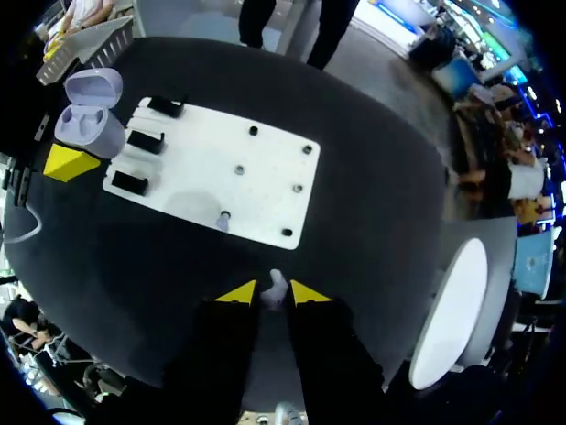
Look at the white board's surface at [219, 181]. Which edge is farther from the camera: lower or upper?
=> Upper
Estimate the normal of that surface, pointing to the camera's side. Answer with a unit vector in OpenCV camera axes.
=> (0.24, -0.08, -0.97)
